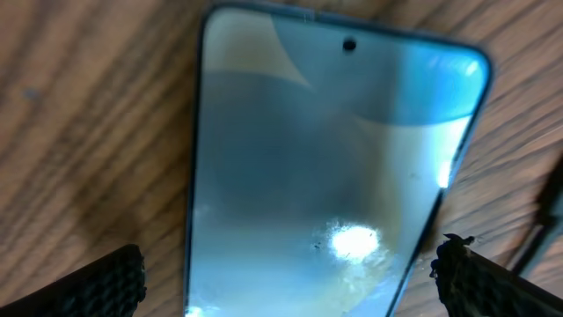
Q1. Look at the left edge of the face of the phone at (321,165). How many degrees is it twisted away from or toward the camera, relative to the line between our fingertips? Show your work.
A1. Normal (right, down, forward): (-0.04, 0.38, -0.92)
Line between the fingertips: (1.00, 0.01, 0.00)
Result: away from the camera by 2°

